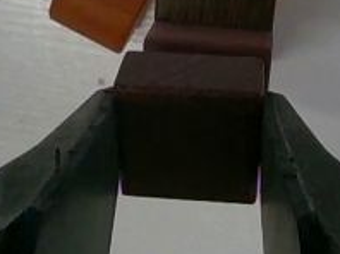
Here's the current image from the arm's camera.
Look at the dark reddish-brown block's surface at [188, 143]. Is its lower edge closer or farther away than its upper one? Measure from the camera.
Farther away

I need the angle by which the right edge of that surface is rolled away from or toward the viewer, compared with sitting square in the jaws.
4 deg toward

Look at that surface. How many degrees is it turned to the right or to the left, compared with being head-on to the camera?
8 deg left

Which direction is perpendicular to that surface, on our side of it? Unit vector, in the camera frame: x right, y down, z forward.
[-0.14, 0.52, -0.84]

